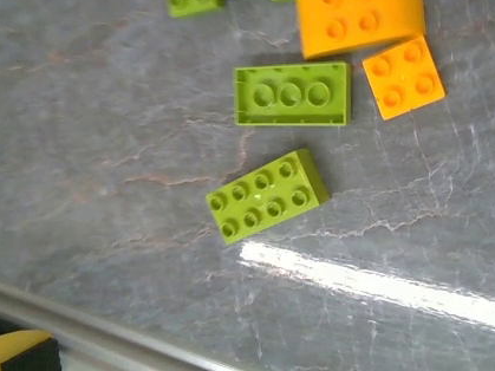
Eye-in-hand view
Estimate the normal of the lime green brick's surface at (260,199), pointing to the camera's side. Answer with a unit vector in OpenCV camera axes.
x=-0.49, y=0.14, z=-0.86
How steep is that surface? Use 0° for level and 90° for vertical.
1°
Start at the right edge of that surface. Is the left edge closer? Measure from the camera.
no
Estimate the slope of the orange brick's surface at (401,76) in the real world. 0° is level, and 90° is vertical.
0°
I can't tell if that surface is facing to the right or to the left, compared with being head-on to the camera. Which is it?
left
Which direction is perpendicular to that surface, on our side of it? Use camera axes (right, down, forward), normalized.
x=-0.48, y=0.16, z=-0.87
